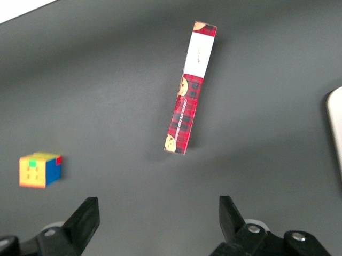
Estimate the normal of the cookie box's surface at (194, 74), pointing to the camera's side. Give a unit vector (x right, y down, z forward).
(-0.03, 0.04, -1.00)

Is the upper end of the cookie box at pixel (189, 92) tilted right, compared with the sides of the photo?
Yes

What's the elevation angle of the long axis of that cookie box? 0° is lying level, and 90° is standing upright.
2 degrees

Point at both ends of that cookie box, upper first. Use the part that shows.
(206, 23) and (174, 153)

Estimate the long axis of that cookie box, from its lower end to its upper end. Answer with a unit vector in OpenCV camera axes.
(0.23, -0.97, -0.06)

